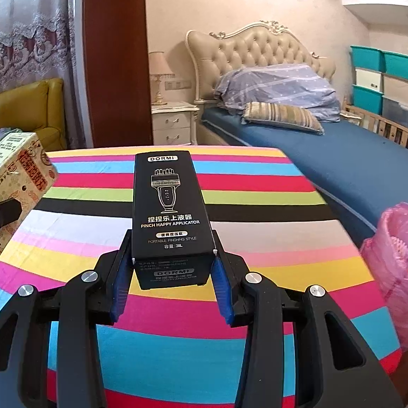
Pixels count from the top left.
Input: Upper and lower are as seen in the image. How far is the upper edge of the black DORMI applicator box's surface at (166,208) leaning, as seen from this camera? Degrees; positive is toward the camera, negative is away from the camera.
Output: -39
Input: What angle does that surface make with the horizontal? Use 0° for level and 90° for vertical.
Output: 16 degrees
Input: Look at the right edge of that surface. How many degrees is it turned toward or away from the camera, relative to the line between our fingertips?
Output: toward by 1 degree
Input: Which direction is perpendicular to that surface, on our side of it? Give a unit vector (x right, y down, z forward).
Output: x=0.09, y=-0.64, z=-0.76
